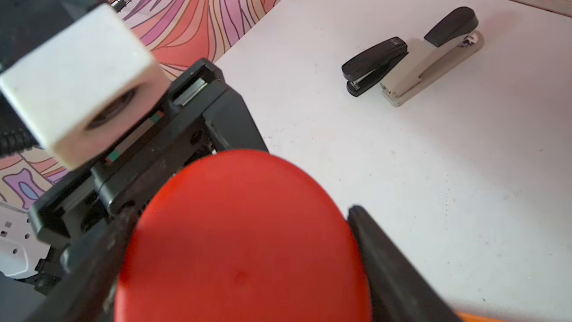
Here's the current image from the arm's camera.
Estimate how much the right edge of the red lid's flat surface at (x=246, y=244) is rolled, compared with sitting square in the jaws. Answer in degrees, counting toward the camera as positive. -2
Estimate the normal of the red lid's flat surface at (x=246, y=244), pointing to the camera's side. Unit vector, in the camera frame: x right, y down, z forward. [0.14, -0.29, -0.95]
